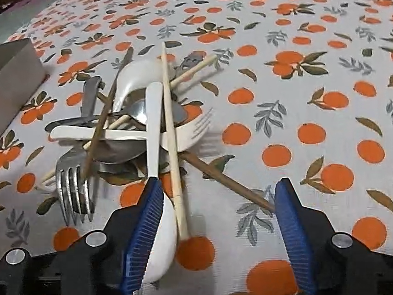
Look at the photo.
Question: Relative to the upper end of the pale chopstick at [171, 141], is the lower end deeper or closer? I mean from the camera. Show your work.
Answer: Ends: lower [183, 240]; upper [163, 41]
Axis, upper to lower (right, down, forward): (0.13, 0.81, -0.58)
Result: closer

